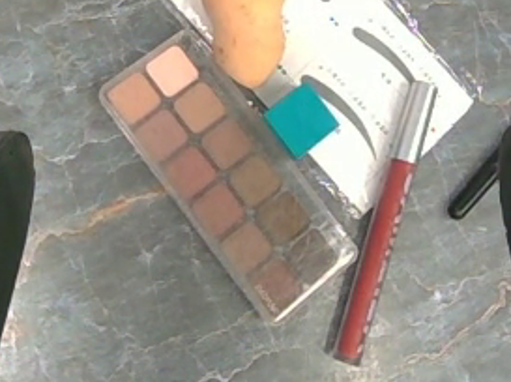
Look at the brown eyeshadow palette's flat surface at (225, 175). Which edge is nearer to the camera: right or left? The left edge.
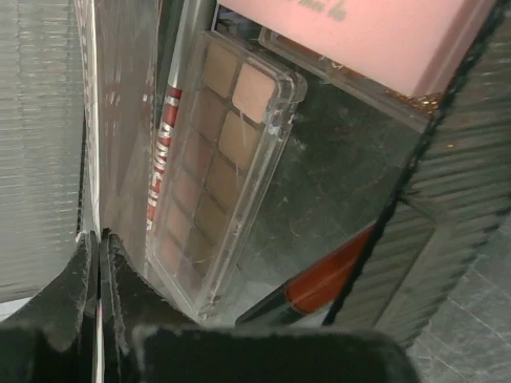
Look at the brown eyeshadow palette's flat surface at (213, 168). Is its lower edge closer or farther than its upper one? Farther.
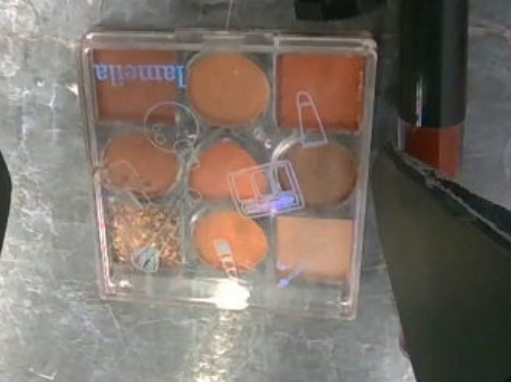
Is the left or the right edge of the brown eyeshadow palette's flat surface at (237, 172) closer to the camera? The right edge.
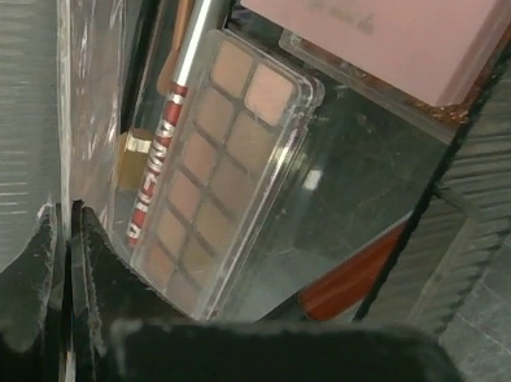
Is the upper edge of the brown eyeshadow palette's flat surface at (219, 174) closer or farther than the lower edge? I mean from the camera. Closer.
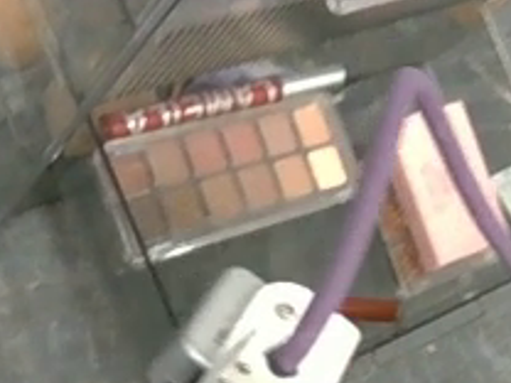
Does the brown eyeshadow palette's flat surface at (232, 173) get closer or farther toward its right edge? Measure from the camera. Farther.
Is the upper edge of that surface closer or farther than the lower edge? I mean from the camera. Farther.
